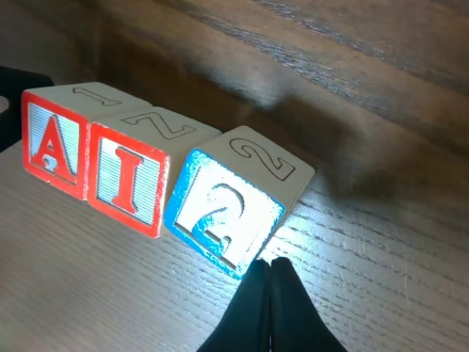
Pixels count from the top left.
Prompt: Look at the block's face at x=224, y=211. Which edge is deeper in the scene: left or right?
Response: the left edge

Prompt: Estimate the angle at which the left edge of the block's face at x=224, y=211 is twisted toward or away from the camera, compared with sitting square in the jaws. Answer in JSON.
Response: {"direction": "away", "degrees": 19}

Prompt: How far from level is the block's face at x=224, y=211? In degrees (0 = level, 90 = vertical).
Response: 6 degrees

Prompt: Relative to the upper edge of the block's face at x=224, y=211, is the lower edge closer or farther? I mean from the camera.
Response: farther

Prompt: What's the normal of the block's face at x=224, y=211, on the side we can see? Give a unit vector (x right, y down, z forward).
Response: [-0.41, 0.25, -0.88]

